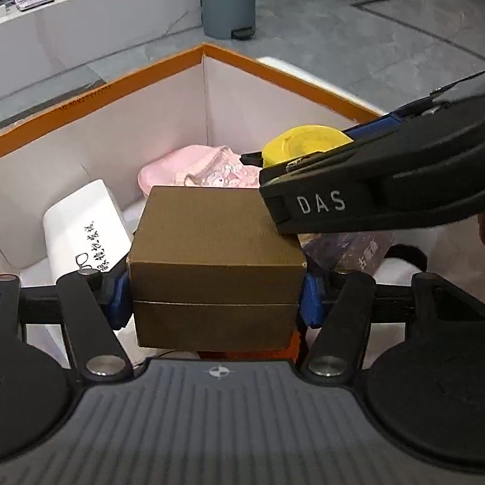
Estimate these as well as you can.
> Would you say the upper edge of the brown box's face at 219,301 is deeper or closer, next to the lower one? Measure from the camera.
Closer
